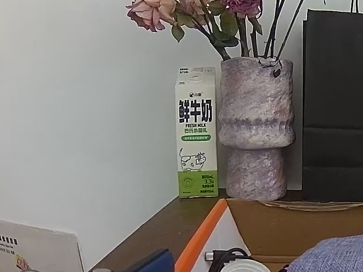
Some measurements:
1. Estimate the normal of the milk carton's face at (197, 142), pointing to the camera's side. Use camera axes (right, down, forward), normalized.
(-0.13, 0.08, -0.99)
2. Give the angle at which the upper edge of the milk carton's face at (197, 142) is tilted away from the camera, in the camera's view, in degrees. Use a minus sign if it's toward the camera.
-6
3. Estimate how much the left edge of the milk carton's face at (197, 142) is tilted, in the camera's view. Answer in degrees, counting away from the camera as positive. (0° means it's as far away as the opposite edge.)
4
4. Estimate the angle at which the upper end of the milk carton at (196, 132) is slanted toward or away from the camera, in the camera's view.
Toward by 4 degrees.
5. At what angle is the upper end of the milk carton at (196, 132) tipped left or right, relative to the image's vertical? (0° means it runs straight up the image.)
Left by 1 degree.
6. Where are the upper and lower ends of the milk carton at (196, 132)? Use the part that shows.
(196, 67) and (198, 196)
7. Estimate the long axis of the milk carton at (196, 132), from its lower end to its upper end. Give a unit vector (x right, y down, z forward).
(-0.03, -1.00, -0.07)
